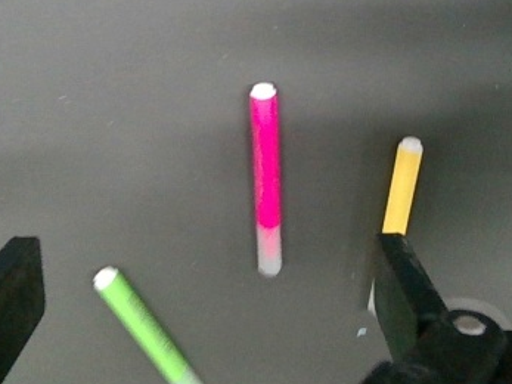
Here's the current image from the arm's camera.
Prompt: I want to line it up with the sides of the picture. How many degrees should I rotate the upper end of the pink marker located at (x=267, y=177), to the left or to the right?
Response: turn it 2 degrees right

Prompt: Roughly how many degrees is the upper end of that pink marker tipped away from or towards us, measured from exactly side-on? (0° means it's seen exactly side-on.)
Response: 30 degrees towards

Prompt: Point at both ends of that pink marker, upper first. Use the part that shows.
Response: (x=264, y=83) and (x=270, y=276)

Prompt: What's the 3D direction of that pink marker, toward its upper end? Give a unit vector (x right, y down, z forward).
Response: x=-0.03, y=-0.86, z=-0.50

